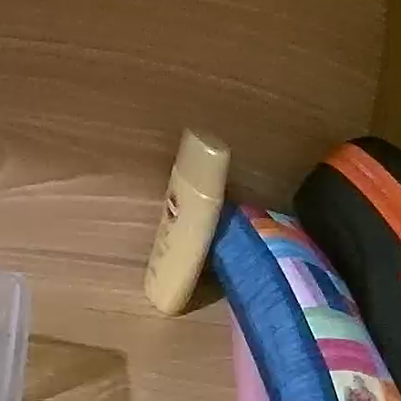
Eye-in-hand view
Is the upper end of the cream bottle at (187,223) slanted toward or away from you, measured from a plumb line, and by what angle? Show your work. Ends: upper (205,134); lower (161,312)
Axis, lower to upper (right, down, forward): (0.27, -0.89, -0.37)
Up: (0.30, -0.88, -0.36)
Result: 0°.
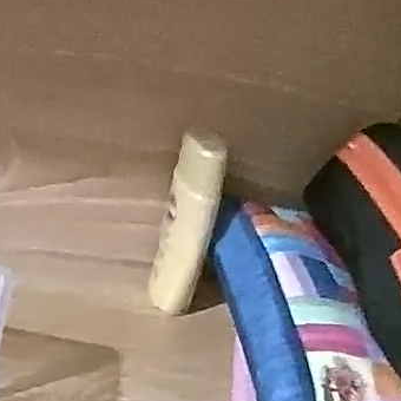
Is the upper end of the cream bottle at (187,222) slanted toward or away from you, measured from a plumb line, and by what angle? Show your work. Ends: upper (207,131); lower (162,312)
Axis, lower to upper (right, down, forward): (0.24, -0.87, -0.43)
Up: (0.24, -0.88, -0.41)
Result: 1° toward.
